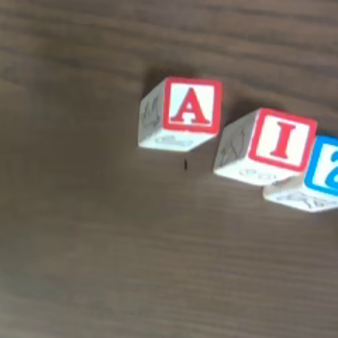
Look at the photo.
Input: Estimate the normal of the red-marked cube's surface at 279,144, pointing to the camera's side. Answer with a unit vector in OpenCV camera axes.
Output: (0.45, -0.22, -0.87)
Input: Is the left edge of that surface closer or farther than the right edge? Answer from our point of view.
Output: Closer.
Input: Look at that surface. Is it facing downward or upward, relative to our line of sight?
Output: Up.
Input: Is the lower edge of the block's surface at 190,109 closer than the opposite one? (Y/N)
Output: Y
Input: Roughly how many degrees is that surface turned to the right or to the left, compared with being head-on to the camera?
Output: 28 deg right.
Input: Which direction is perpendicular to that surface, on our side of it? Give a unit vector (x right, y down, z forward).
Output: (0.43, -0.22, -0.88)
